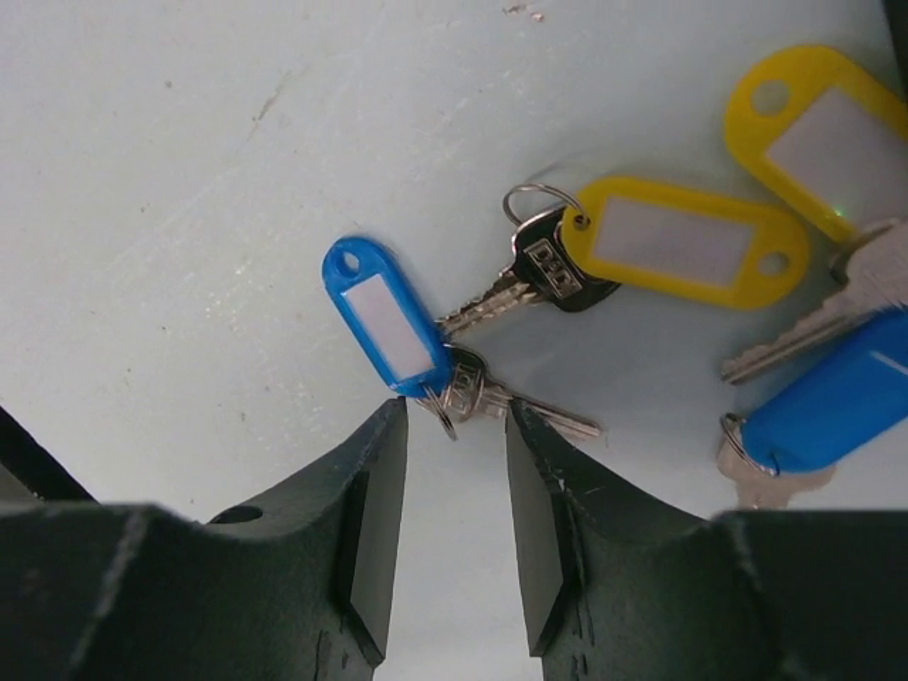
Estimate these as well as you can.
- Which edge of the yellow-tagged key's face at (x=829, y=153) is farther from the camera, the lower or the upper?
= The lower edge
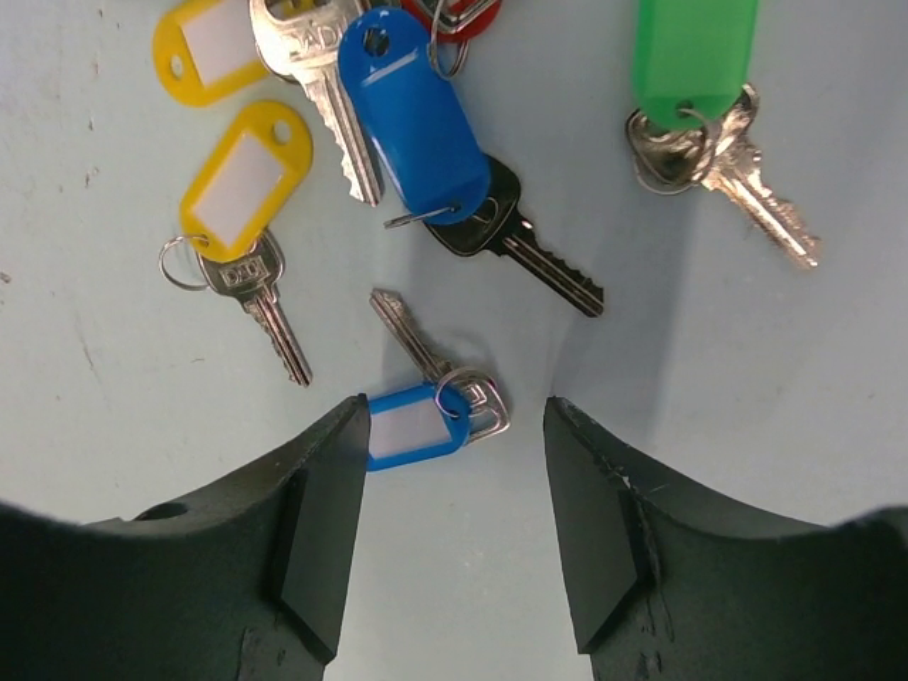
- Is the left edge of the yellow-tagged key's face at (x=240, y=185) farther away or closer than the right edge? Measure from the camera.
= Farther away
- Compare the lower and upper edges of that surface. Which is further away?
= The lower edge
